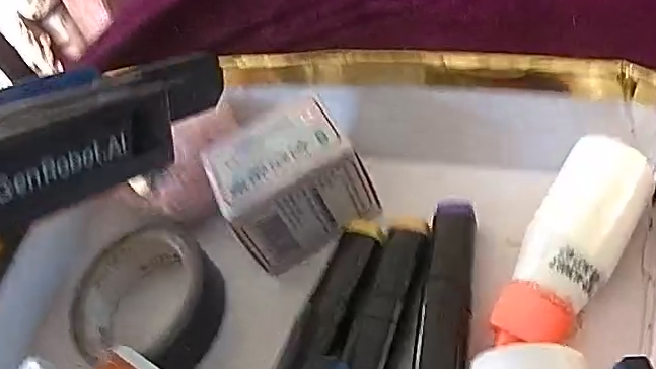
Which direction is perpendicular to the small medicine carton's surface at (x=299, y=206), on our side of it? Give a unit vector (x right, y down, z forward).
x=0.31, y=0.57, z=-0.76
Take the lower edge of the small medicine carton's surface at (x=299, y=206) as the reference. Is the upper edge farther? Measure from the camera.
nope
